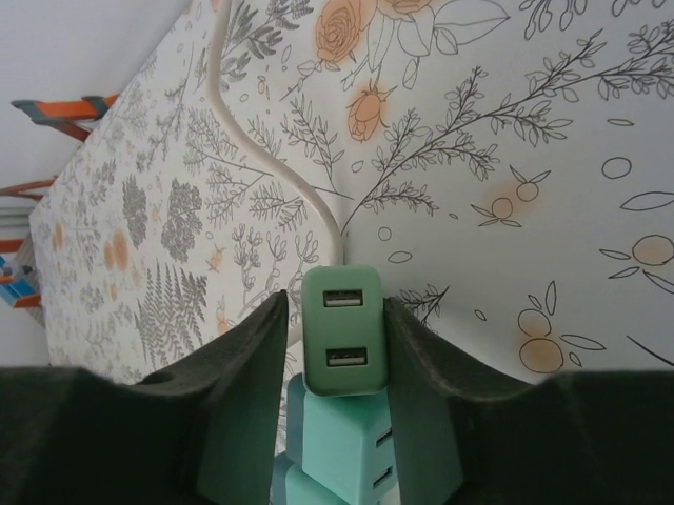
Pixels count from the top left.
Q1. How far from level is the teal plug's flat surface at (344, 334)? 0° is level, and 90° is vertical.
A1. 48°

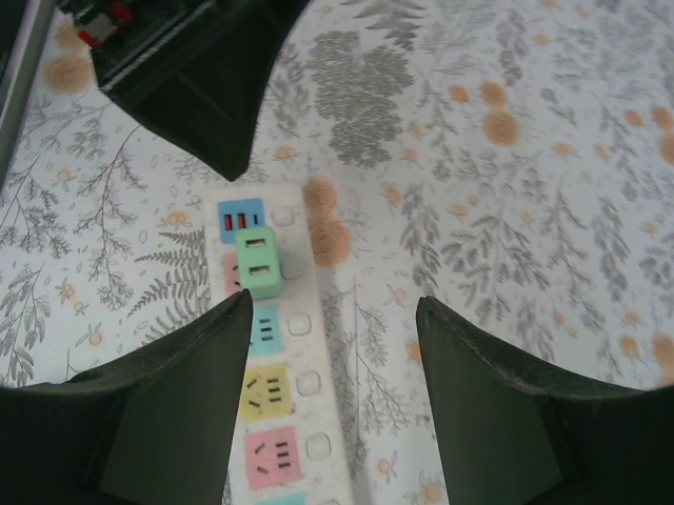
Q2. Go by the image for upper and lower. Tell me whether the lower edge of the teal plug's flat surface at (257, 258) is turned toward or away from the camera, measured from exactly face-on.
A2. toward the camera

